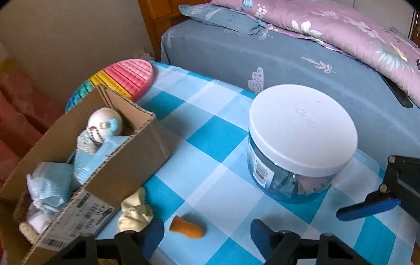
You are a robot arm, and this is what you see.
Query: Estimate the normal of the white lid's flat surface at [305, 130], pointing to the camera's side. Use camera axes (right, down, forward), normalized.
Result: x=-0.13, y=-0.63, z=-0.76
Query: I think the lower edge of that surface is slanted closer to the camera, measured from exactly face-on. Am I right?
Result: Yes.
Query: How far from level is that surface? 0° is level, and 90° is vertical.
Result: 3°.
